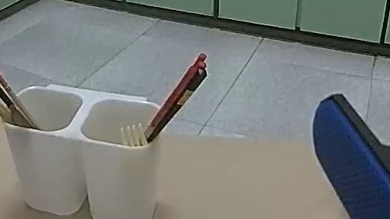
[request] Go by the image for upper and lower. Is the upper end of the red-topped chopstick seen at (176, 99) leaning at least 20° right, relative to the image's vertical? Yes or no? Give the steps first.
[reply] Ends: upper (208, 57); lower (144, 140)
Result: Yes
